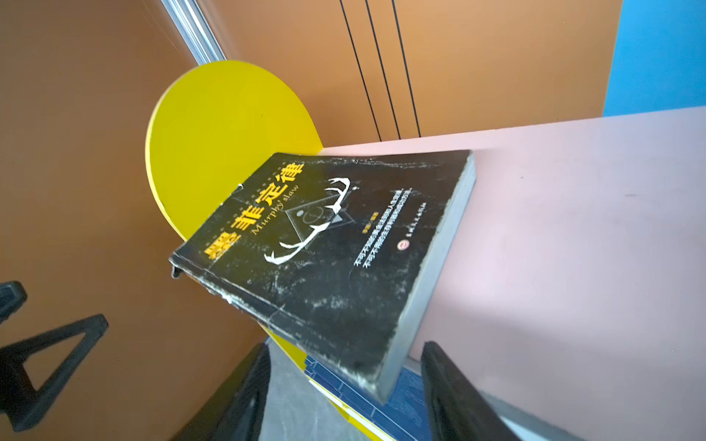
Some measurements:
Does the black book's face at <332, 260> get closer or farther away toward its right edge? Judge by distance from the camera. Closer
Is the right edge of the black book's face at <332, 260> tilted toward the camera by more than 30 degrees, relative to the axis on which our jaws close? No
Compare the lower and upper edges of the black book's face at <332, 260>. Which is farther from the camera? Upper
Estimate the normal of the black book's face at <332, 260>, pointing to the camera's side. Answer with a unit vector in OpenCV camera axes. [-0.33, -0.74, -0.59]
